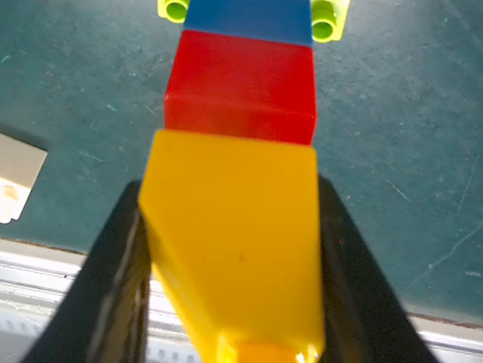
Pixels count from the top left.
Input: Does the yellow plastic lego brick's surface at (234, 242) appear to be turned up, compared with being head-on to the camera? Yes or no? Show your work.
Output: Normal (right, down, forward): (0.01, -0.40, -0.92)
Result: Yes.
